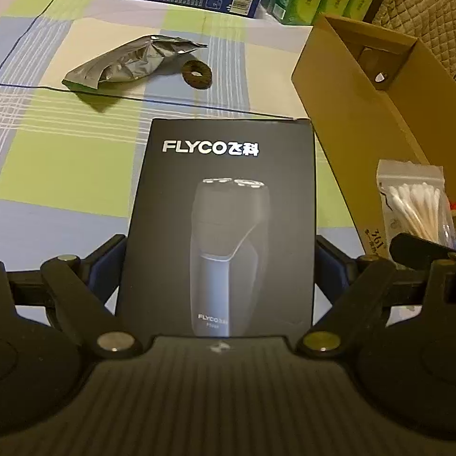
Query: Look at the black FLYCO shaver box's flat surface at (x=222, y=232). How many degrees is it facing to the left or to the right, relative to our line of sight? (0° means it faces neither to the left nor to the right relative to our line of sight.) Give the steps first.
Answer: Normal (right, down, forward): [-0.06, -0.30, -0.95]
Result: 4 deg to the left
